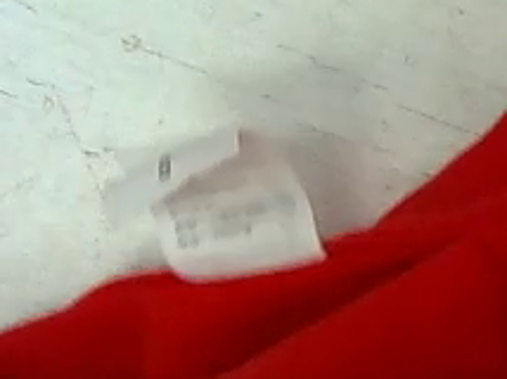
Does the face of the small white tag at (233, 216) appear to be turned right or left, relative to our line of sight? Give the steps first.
Normal (right, down, forward): x=-0.42, y=-0.01, z=-0.91
Result: left
